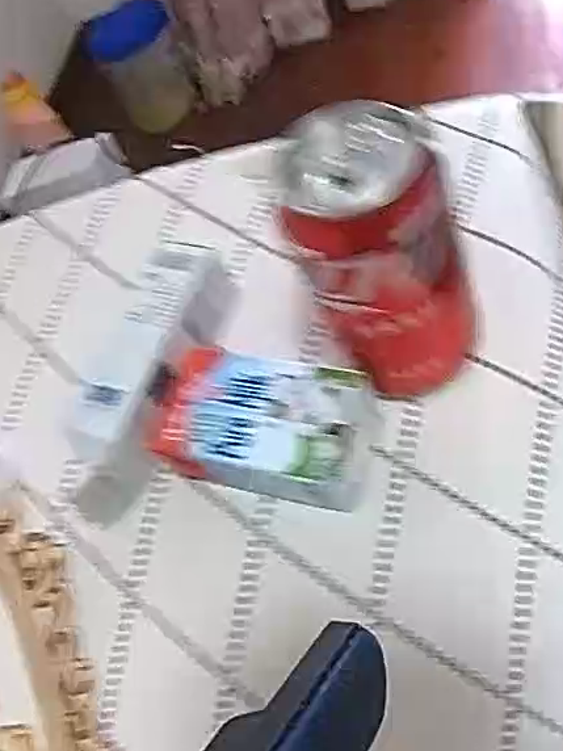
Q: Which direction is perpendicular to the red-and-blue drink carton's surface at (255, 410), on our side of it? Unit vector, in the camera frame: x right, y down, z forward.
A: x=-0.37, y=-0.44, z=-0.82
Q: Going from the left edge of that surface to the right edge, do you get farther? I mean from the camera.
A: No
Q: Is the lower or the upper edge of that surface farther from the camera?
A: Upper
